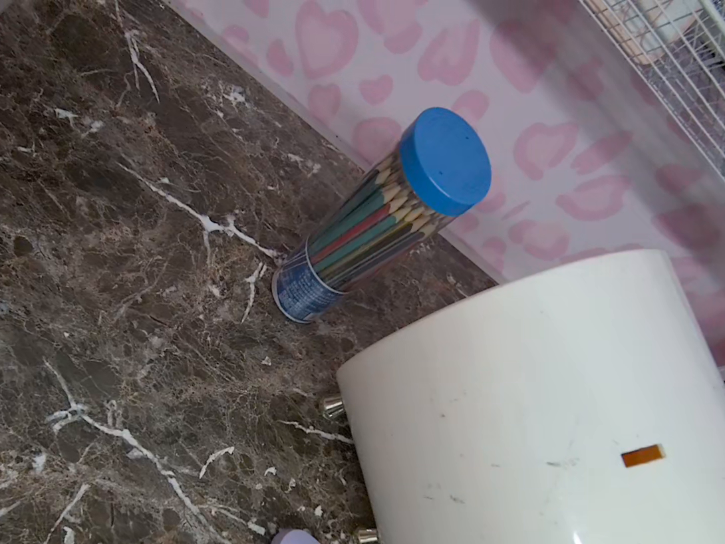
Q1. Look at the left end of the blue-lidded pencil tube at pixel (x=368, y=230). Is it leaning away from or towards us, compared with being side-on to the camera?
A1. Away.

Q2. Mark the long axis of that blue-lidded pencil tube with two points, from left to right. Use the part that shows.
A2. (x=280, y=309) and (x=476, y=133)

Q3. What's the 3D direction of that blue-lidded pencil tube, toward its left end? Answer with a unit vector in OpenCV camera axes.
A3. (-0.62, 0.45, 0.64)

